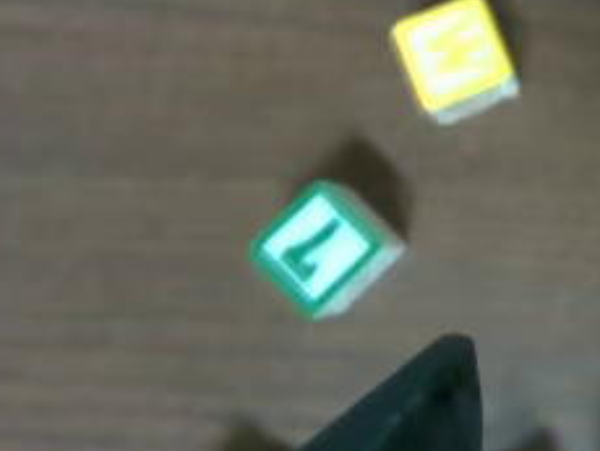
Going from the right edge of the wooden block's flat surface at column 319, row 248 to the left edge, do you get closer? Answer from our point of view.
no
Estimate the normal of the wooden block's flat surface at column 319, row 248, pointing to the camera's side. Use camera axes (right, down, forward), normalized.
[-0.30, -0.06, -0.95]
